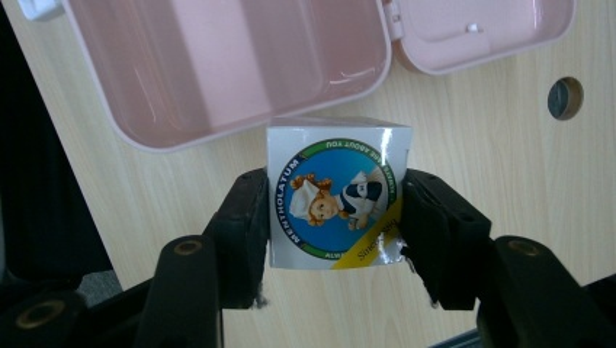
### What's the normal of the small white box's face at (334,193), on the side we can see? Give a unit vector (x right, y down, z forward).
[0.04, 0.20, -0.98]

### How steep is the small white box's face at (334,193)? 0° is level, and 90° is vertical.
9 degrees

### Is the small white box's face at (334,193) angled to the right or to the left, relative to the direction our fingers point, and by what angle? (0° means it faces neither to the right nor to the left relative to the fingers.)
to the right by 2 degrees

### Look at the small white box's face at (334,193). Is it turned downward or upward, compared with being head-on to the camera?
downward

